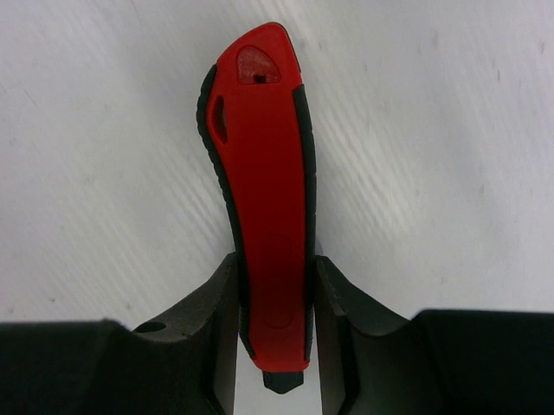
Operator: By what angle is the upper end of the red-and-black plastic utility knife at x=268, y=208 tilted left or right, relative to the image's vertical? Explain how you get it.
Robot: Ends: upper x=251, y=24; lower x=285, y=392
Result: 5 degrees left
